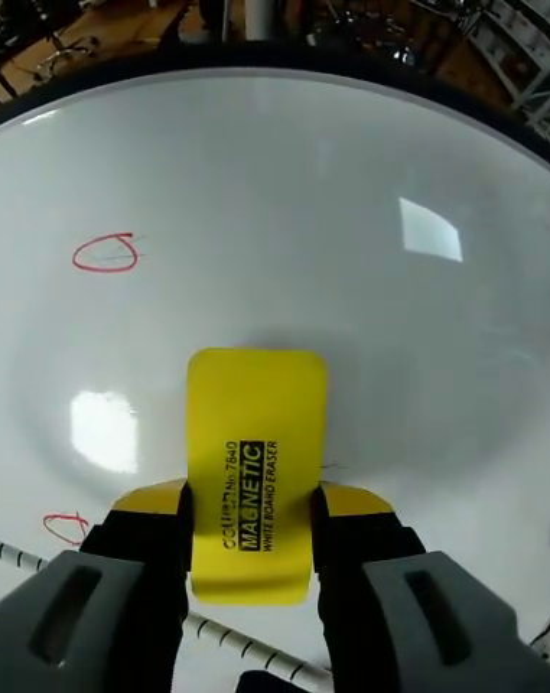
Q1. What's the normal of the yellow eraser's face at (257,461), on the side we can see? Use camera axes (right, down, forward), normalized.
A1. x=0.11, y=-0.15, z=-0.98

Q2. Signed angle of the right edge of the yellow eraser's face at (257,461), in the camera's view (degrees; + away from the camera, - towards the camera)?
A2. 3

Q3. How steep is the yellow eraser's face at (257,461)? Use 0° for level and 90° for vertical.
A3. 5°

